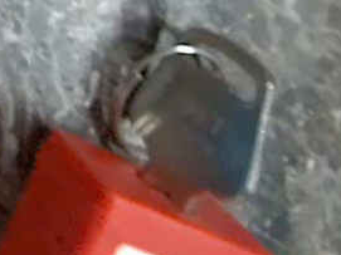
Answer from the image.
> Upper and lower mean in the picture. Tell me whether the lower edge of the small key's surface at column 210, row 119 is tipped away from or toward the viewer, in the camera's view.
Toward the viewer
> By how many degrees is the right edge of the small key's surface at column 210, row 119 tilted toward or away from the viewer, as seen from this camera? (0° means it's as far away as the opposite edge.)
5 degrees toward the viewer
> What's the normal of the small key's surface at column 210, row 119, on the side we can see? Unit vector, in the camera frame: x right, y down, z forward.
(-0.11, -0.21, -0.97)
